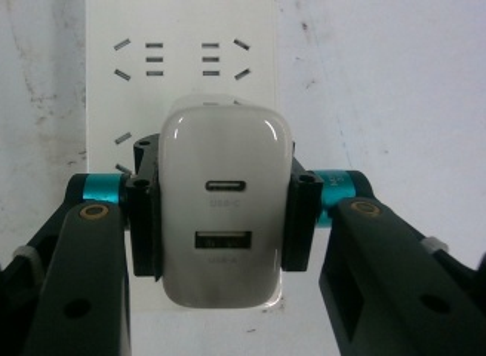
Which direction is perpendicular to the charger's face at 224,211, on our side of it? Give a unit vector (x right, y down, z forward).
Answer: x=0.15, y=0.21, z=-0.97
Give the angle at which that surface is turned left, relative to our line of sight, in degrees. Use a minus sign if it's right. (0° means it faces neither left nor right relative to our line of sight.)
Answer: -6
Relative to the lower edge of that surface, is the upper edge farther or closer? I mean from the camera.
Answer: Closer.
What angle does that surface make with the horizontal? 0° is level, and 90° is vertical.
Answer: 14°.
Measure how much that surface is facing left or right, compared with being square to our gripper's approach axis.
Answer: Left by 2°.
